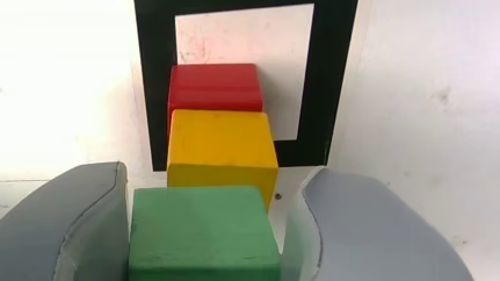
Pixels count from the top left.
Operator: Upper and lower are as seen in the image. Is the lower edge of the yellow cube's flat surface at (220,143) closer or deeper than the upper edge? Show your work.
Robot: Normal (right, down, forward): (0.12, -0.84, -0.54)
Result: Closer
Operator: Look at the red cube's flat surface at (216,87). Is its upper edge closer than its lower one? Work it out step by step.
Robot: Normal (right, down, forward): (0.08, -0.84, -0.54)
Result: No
